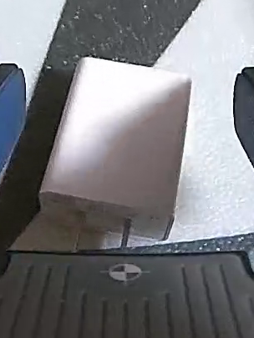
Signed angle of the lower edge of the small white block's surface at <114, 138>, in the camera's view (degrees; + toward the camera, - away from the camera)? 30
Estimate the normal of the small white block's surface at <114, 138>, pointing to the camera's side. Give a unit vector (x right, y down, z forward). [0.00, -0.46, -0.89]
